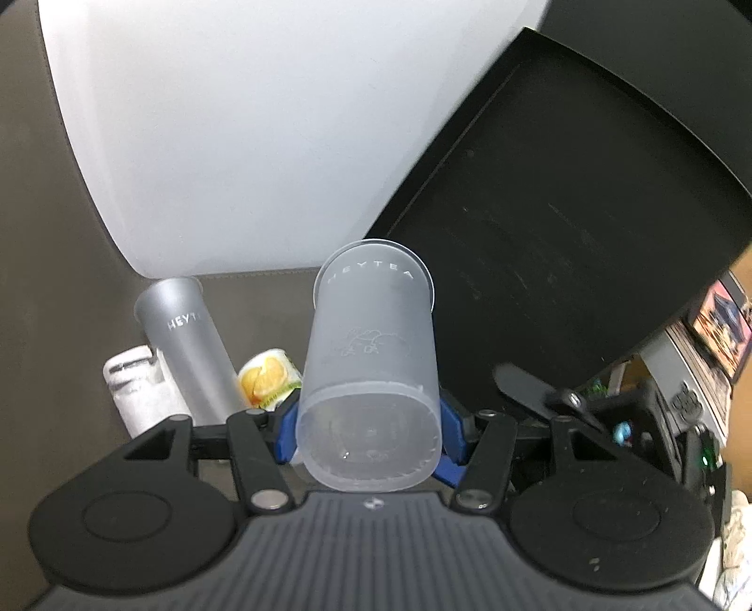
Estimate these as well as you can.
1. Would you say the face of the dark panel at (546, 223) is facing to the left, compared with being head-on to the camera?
yep
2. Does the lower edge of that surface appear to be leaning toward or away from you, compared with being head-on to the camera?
toward
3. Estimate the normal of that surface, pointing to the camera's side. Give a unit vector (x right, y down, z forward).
x=-0.81, y=-0.07, z=-0.59
